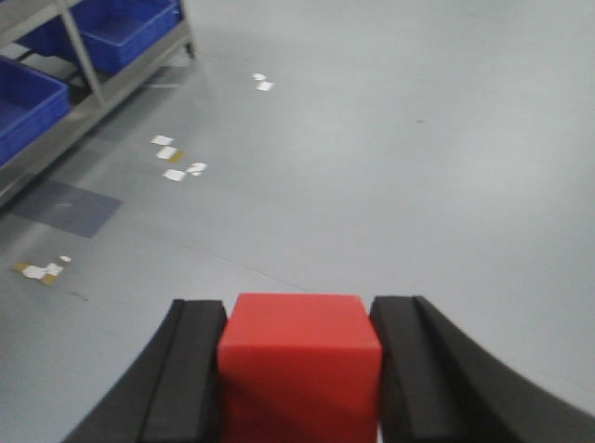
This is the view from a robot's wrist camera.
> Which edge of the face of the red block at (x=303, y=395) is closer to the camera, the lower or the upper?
Upper
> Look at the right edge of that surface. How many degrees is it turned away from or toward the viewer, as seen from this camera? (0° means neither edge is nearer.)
1° away
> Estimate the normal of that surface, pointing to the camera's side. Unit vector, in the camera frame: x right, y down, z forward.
[0.01, 0.35, -0.94]
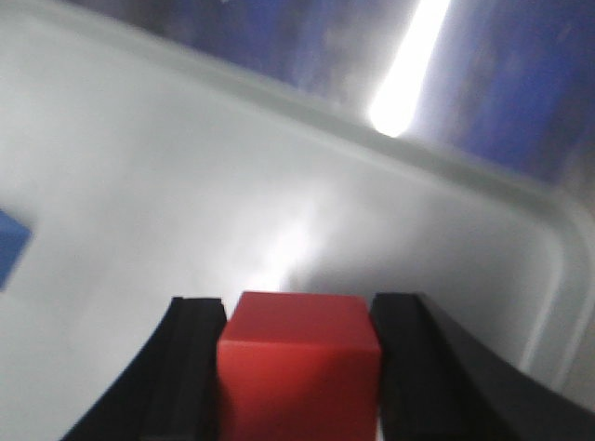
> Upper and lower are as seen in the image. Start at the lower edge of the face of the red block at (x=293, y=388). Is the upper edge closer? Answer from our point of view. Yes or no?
Yes
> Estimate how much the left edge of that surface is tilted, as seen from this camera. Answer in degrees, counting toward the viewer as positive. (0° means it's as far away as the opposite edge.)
3
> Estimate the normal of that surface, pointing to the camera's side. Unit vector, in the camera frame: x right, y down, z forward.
[0.06, 0.23, -0.97]
